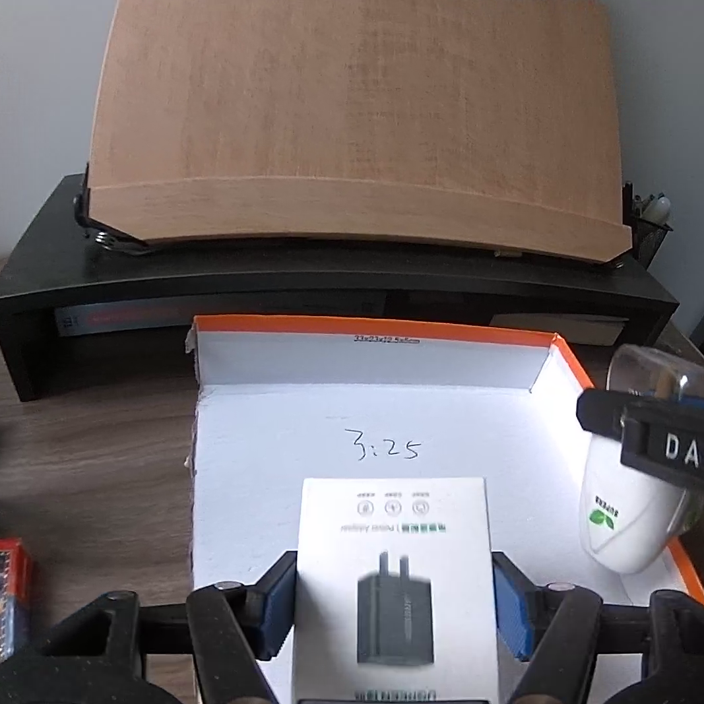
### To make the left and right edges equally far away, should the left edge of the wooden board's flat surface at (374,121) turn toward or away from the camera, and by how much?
Turn it 20° away from the camera.

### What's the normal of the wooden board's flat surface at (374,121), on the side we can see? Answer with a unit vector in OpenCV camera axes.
[0.28, 0.10, -0.95]

